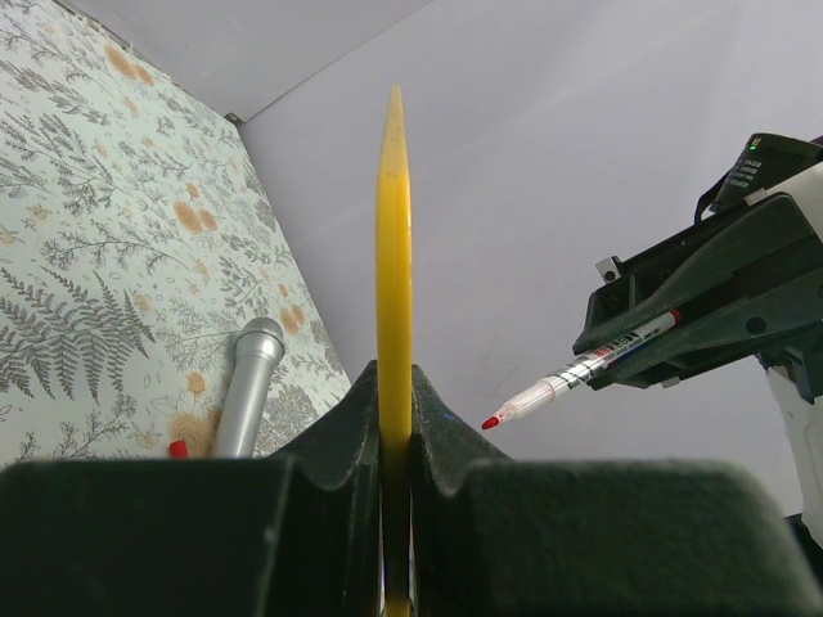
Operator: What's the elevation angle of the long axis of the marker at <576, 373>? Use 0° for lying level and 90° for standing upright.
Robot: 50 degrees
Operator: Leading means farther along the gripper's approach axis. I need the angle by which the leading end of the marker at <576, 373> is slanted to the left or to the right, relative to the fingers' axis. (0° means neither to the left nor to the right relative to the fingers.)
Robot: right by 57 degrees
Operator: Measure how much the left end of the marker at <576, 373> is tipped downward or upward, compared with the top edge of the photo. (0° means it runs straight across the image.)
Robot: down by 30 degrees
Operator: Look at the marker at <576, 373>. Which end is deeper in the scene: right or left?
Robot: right
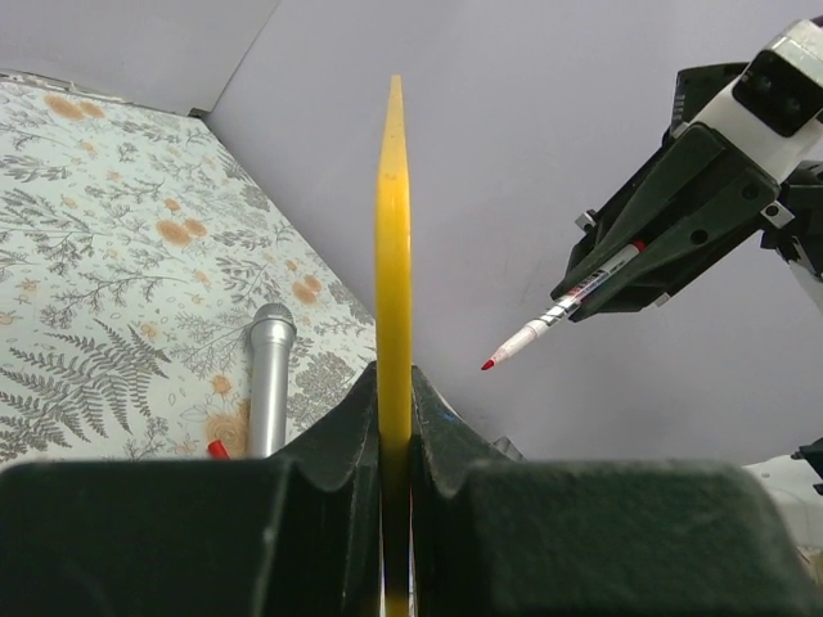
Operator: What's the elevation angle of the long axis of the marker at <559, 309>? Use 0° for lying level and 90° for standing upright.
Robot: 47 degrees
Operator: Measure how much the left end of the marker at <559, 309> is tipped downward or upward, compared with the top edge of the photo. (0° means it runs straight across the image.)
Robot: down by 39 degrees
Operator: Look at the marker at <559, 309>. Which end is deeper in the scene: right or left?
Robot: right
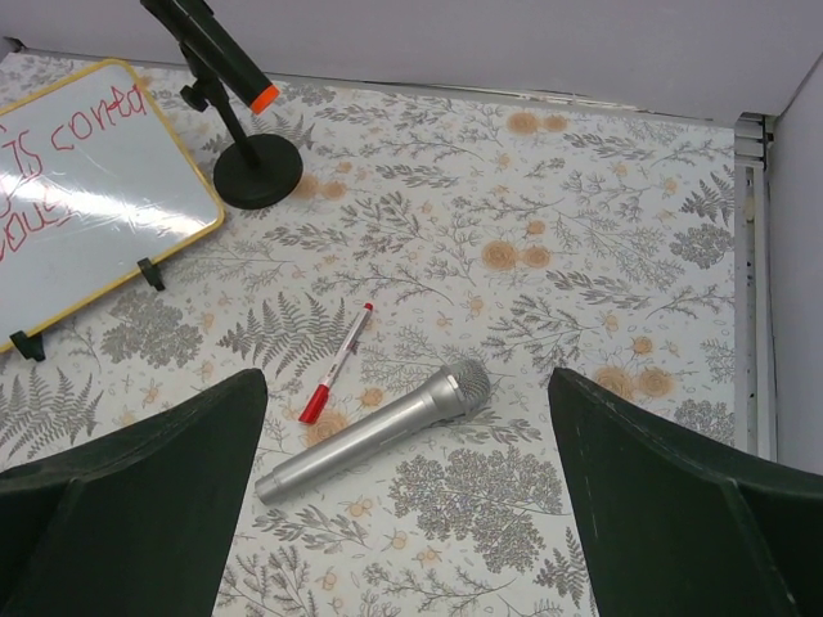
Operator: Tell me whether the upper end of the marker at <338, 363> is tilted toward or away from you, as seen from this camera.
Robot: away
